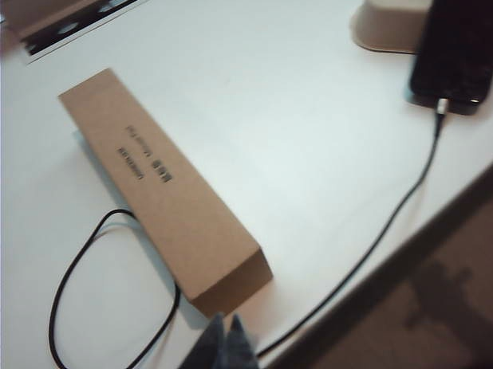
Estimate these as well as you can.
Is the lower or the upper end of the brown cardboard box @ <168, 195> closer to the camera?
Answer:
lower
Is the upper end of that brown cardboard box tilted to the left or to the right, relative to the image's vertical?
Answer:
left
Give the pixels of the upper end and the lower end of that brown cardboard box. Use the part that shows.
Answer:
<86, 80> and <243, 301>
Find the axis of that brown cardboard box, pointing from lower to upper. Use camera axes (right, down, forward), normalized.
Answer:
x=-0.57, y=-0.64, z=0.51
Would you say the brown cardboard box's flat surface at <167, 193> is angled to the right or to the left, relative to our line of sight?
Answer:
left
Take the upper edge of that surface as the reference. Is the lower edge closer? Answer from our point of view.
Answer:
yes
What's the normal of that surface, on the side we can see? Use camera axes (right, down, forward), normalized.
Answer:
x=-0.17, y=-0.52, z=-0.84
